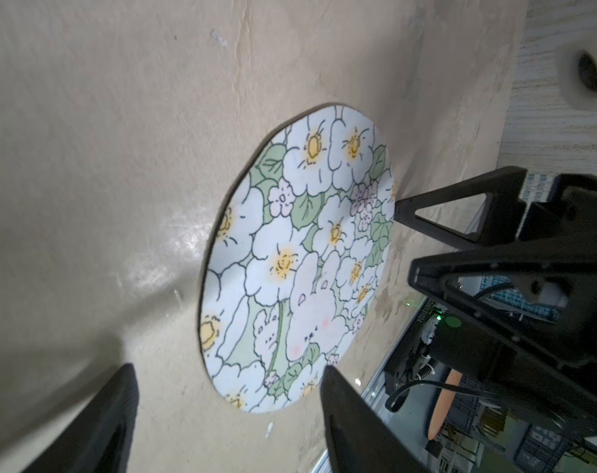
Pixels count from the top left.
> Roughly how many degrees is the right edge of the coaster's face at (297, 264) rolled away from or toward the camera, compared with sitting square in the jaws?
away from the camera by 37°
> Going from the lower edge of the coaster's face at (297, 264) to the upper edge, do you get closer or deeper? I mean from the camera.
closer
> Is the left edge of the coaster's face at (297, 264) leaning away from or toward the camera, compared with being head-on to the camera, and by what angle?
toward the camera by 52°
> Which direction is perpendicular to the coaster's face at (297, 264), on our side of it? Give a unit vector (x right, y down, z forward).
[0.75, 0.26, -0.61]
